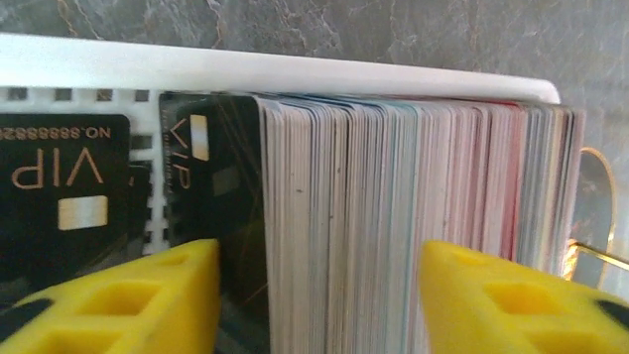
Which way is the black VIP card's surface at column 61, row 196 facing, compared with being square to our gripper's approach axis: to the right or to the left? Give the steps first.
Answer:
Normal (right, down, forward): x=0.55, y=0.26, z=-0.80
Fingers: x=0.02, y=-0.58, z=0.82
Result: Right
